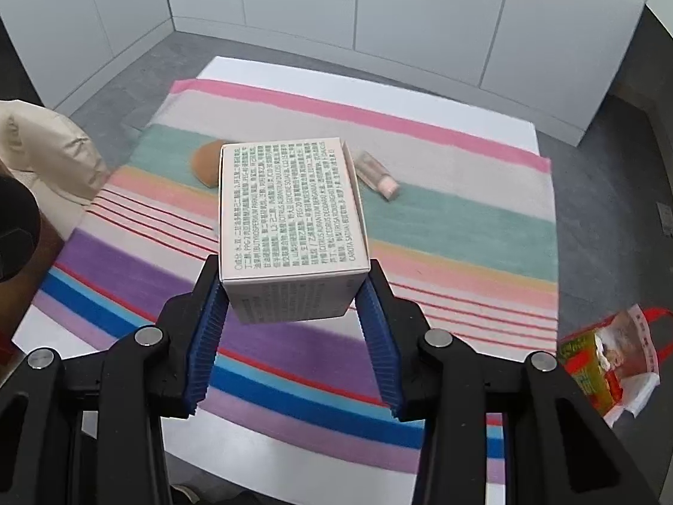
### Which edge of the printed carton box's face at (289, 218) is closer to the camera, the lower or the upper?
the lower edge

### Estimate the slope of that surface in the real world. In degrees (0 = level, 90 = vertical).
5 deg

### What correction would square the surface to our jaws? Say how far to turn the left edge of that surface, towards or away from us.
0 deg

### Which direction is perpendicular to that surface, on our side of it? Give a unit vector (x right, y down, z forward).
(0.12, -0.40, -0.91)

